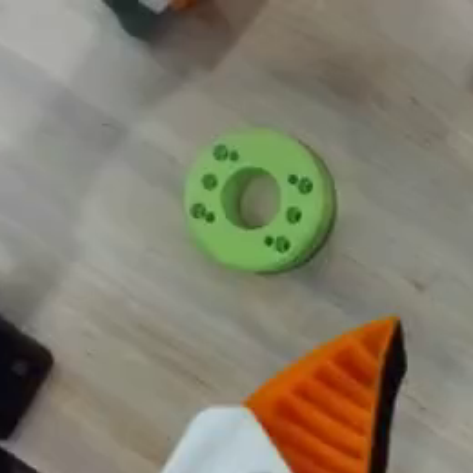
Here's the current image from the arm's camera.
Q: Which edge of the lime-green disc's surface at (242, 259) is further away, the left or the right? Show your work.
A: Normal (right, down, forward): [-0.49, -0.11, -0.87]
Result: Left.
